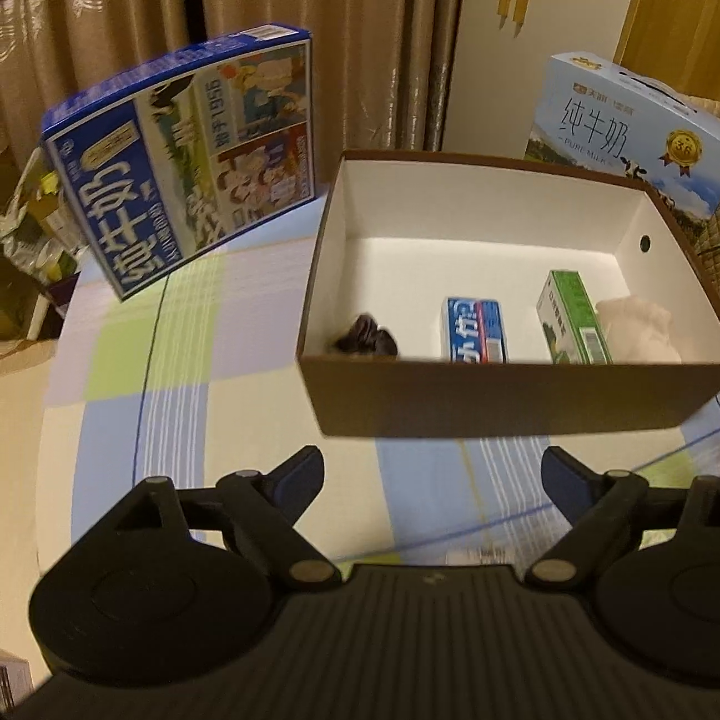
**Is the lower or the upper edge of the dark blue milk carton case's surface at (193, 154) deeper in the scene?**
lower

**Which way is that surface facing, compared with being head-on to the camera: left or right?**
right

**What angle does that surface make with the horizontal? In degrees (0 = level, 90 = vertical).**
89°

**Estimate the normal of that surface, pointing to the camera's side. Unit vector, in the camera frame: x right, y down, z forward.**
x=0.61, y=0.67, z=-0.44

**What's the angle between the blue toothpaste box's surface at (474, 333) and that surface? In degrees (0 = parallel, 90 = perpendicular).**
89°

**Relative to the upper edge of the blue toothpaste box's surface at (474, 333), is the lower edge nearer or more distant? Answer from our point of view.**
nearer

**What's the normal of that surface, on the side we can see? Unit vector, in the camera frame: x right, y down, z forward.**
x=-0.04, y=-0.55, z=-0.84

